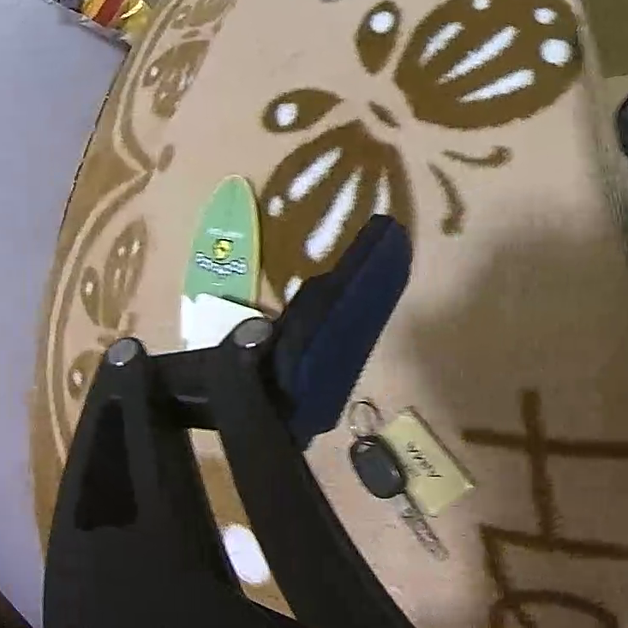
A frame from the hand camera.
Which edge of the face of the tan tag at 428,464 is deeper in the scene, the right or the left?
The left edge.
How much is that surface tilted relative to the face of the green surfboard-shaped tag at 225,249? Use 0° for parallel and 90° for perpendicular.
13°.
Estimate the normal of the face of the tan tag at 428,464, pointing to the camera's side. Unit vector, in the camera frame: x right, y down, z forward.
x=-0.57, y=-0.21, z=-0.80
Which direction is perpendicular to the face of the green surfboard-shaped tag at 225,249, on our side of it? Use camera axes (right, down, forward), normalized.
x=-0.37, y=-0.17, z=-0.91
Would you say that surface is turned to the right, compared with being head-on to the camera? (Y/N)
N
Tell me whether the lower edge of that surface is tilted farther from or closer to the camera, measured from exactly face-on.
Closer to the camera.
